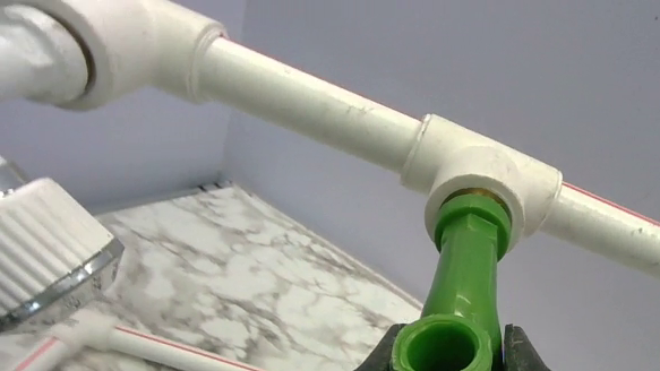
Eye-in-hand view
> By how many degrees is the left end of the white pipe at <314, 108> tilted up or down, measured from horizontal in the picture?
Up by 23°
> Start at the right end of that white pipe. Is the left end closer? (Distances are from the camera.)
No
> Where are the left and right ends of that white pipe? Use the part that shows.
<200, 61> and <411, 149>
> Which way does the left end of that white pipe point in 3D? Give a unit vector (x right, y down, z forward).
x=-0.92, y=-0.35, z=0.16
